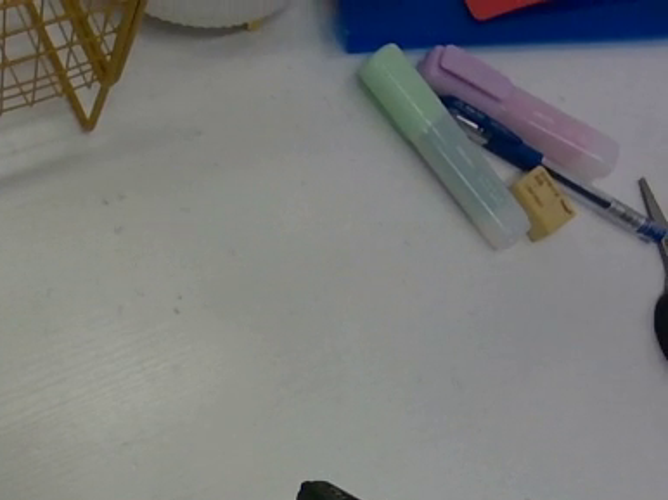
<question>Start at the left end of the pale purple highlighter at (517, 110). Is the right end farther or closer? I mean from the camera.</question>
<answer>farther</answer>
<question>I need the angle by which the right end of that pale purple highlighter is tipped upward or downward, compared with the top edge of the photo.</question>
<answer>down by 33 degrees</answer>
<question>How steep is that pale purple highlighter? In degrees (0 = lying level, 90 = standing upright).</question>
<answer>4 degrees</answer>
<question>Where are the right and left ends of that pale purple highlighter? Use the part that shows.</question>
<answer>(610, 171) and (429, 52)</answer>
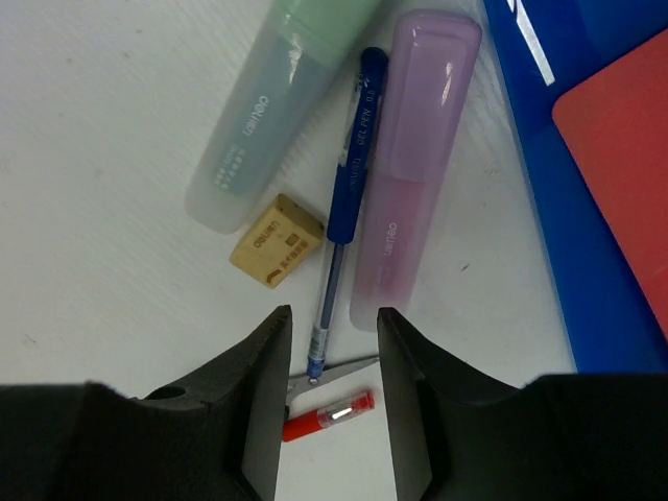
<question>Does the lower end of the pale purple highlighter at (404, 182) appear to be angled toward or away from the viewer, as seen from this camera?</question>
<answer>away</answer>
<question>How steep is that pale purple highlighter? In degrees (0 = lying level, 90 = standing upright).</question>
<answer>3 degrees</answer>
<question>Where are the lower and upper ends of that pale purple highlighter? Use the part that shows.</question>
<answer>(372, 332) and (441, 11)</answer>
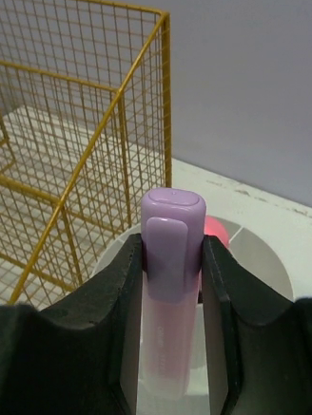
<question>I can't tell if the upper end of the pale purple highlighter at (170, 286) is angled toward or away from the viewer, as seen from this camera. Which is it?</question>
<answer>toward</answer>
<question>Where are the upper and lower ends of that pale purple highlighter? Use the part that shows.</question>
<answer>(177, 188) and (162, 397)</answer>
